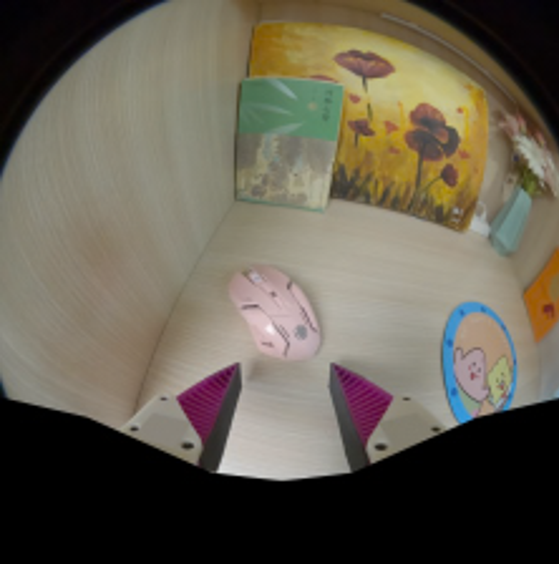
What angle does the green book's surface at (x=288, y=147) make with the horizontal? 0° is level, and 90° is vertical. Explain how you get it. Normal (right, down, forward): [-0.20, 0.61, -0.77]
Up: [0.01, -0.62, -0.78]
Result: 77 degrees
